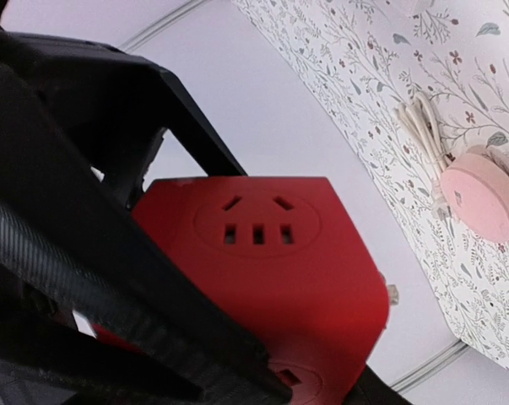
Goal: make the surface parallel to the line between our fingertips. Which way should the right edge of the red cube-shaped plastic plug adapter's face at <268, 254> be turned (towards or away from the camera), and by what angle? Turn it towards the camera by 1°
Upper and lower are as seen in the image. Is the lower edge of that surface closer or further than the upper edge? Closer
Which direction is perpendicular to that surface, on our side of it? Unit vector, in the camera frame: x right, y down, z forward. x=0.05, y=-0.82, z=-0.57
